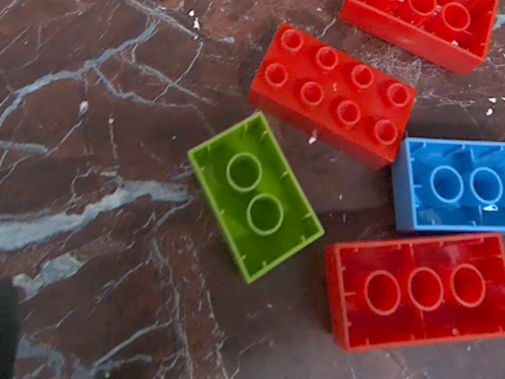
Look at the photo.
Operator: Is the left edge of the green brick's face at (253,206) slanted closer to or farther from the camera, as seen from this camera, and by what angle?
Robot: Closer to the camera by 6°.
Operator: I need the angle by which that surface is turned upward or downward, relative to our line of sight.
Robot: Upward by 7°.
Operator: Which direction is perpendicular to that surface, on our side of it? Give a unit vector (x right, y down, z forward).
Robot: [0.11, -0.16, -0.98]
